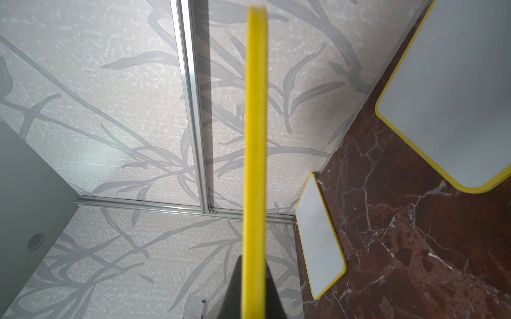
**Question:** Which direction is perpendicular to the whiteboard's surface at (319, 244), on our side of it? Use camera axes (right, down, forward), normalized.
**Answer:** x=-0.99, y=-0.11, z=-0.10

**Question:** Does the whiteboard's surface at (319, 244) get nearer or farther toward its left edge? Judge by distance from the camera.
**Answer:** farther

